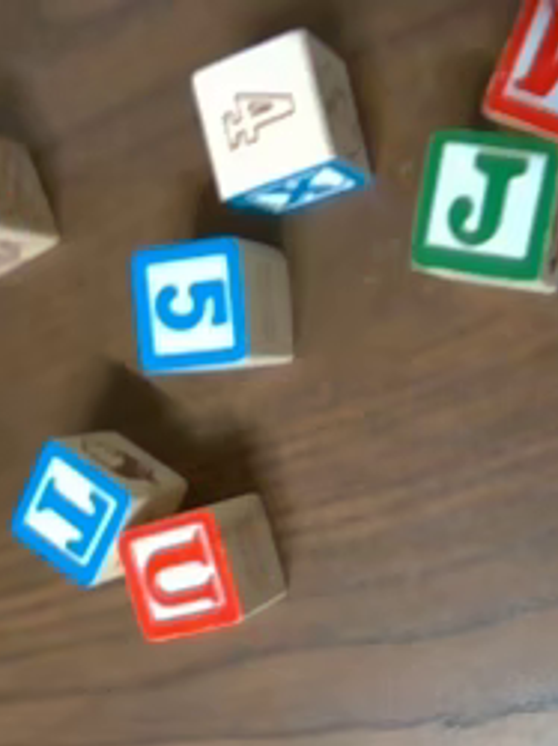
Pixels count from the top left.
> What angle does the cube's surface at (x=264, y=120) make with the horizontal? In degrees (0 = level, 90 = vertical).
1°.
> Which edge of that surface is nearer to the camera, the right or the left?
Right.
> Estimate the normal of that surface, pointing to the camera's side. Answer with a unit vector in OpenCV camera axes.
x=-0.41, y=0.03, z=-0.91
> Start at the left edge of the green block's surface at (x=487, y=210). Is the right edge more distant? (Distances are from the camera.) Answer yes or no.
No.
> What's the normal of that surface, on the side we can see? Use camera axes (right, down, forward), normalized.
x=-0.40, y=0.02, z=-0.92
